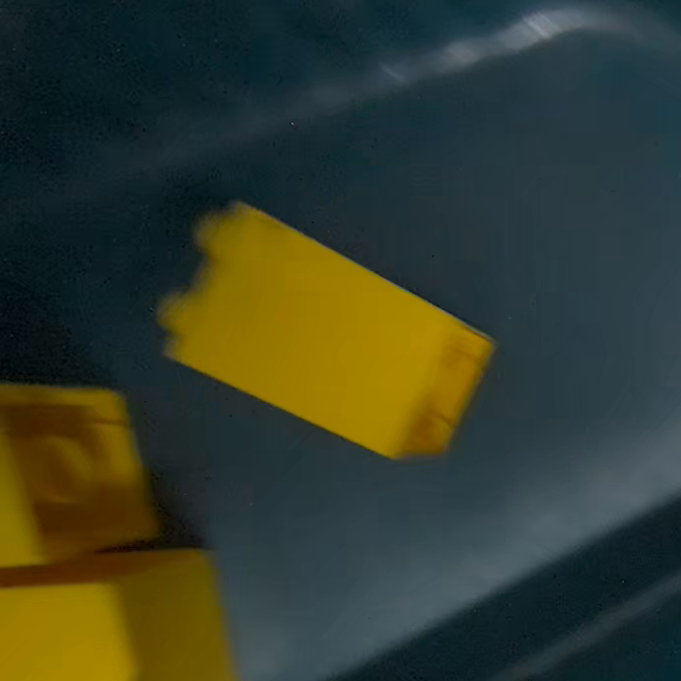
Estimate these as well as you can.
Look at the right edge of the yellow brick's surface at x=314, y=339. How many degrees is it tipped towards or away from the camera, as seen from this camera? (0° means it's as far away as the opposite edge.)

towards the camera by 24°

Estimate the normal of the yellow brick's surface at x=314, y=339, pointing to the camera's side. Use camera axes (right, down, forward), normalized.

[-0.39, 0.00, -0.92]

